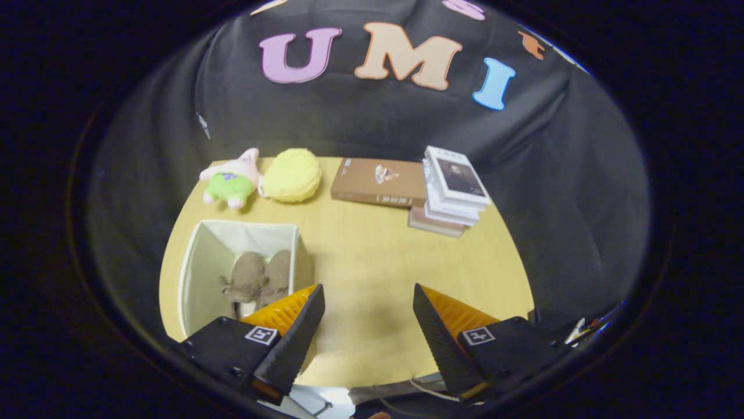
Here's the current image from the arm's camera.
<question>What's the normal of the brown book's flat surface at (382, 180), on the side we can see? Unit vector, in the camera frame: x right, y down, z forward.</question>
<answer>(-0.01, -0.64, -0.77)</answer>
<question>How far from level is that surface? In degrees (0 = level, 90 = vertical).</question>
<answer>11°</answer>
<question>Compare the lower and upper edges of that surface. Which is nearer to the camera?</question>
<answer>lower</answer>
